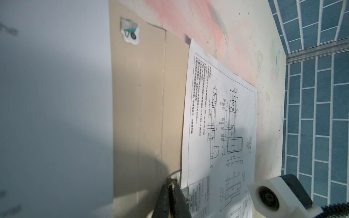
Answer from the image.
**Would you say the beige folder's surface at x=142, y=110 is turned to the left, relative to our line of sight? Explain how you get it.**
Normal (right, down, forward): x=0.68, y=-0.04, z=-0.73
Result: no

